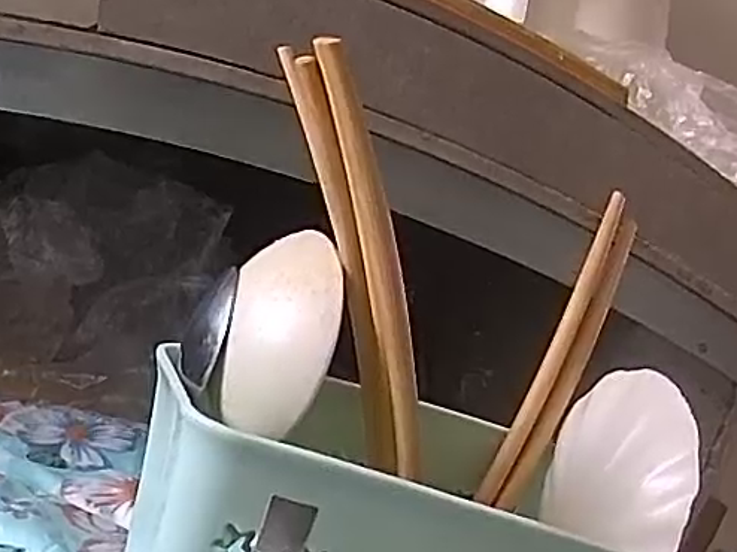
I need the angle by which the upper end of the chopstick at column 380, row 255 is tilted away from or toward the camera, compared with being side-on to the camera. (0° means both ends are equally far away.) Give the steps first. Ends: upper column 324, row 36; lower column 409, row 479
Axis, lower to upper (right, down, forward): x=-0.12, y=-0.96, z=-0.26
Result: 15 deg toward
